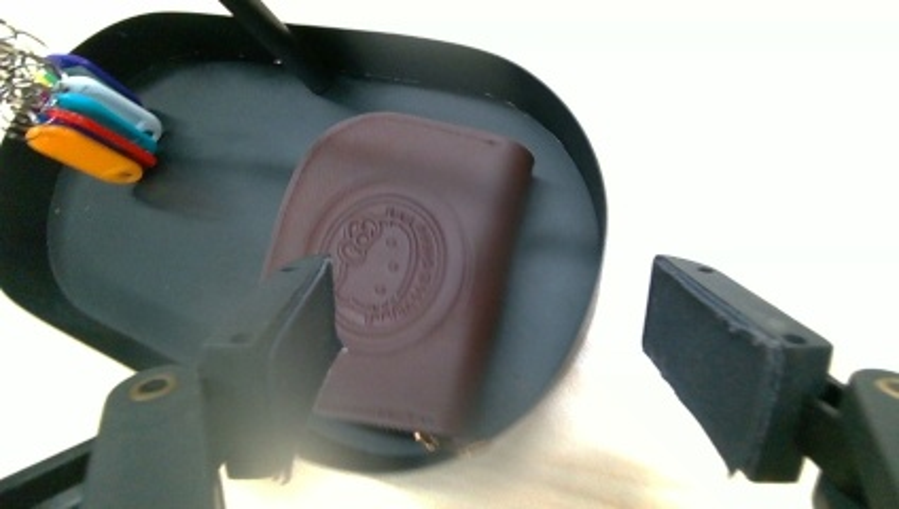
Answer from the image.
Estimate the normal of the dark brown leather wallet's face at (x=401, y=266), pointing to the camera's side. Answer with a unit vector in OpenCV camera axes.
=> x=-0.23, y=-0.19, z=-0.95
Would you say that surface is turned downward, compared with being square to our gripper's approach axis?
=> no
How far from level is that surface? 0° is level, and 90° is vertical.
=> 5°
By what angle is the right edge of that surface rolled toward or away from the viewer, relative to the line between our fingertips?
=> toward the viewer by 14°
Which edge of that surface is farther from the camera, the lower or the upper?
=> the upper edge
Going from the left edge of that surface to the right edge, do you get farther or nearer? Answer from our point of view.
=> nearer
